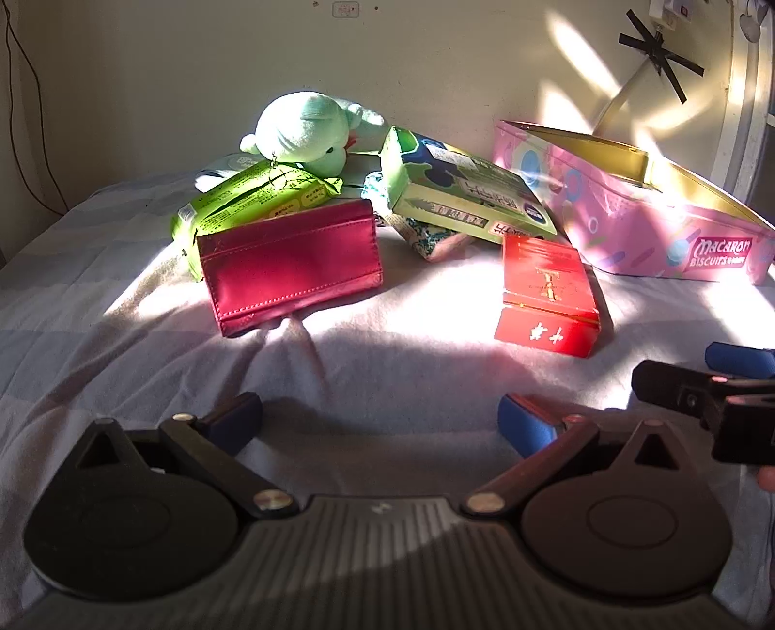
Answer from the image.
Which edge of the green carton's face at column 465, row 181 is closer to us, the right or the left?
left
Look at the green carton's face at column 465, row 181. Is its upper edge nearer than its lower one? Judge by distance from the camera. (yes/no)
no
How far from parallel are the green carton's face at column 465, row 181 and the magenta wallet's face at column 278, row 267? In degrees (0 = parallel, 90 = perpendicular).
46 degrees
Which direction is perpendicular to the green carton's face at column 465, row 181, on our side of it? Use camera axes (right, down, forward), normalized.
[0.37, -0.55, -0.75]
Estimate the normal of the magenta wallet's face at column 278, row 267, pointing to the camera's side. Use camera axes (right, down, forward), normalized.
[0.46, 0.23, -0.86]
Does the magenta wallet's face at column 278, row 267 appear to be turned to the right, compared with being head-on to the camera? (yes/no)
yes
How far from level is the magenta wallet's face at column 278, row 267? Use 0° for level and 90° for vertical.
67 degrees
